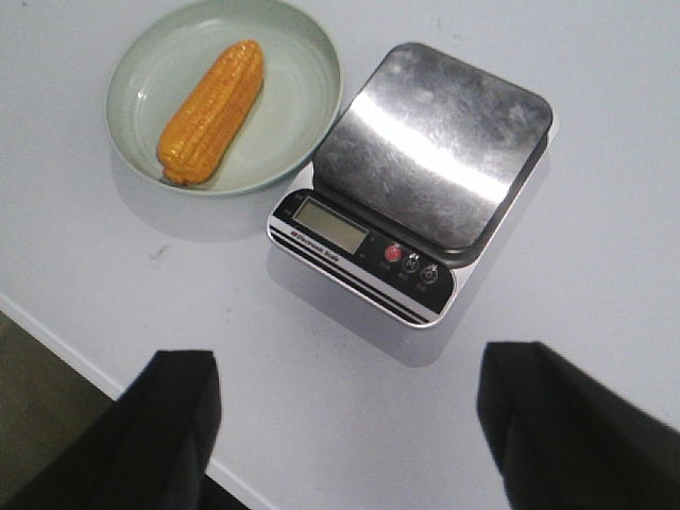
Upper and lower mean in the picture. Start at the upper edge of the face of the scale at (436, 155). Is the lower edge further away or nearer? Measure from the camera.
nearer
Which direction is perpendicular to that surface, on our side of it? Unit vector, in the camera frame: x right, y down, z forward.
[-0.08, -0.36, -0.93]
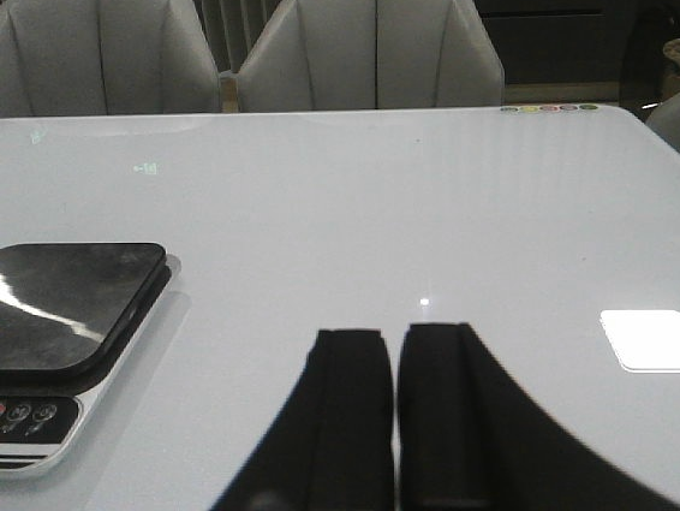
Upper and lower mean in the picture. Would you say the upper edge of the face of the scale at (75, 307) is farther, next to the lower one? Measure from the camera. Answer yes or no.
yes
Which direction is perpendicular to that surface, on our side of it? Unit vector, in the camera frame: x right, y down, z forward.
[-0.06, -0.85, -0.52]
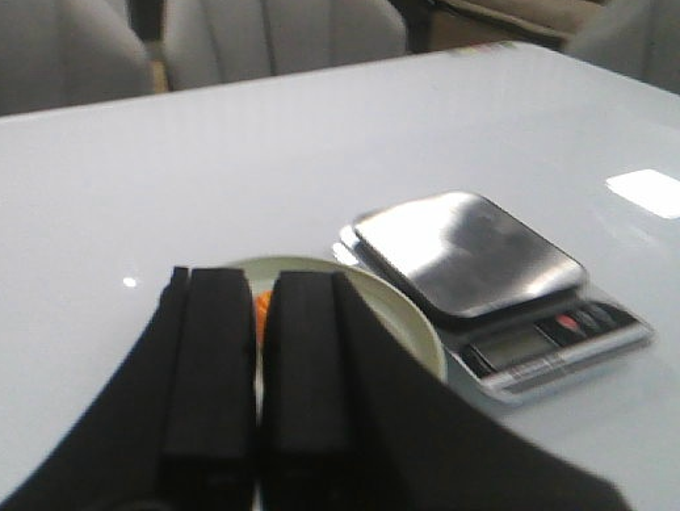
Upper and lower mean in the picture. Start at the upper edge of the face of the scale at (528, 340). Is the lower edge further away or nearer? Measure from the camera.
nearer
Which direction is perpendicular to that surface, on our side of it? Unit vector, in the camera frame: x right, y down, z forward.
[0.12, -0.75, -0.65]
